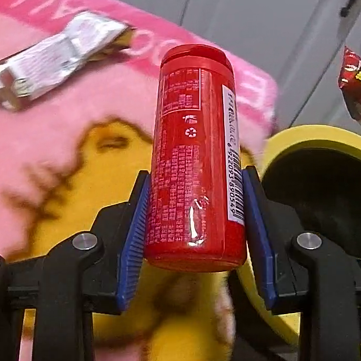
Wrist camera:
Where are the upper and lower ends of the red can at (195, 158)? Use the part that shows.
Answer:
(197, 44) and (192, 271)
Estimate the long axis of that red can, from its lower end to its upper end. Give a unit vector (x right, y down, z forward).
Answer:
[0.04, -0.91, 0.41]
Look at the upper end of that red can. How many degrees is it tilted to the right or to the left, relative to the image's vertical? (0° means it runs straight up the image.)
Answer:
1° to the right
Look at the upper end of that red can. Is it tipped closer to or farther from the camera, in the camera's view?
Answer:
farther from the camera
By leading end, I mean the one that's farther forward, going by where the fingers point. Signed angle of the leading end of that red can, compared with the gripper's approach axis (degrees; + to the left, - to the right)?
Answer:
-2
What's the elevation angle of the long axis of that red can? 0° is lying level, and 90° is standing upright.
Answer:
10°
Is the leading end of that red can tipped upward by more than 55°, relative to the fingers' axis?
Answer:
no
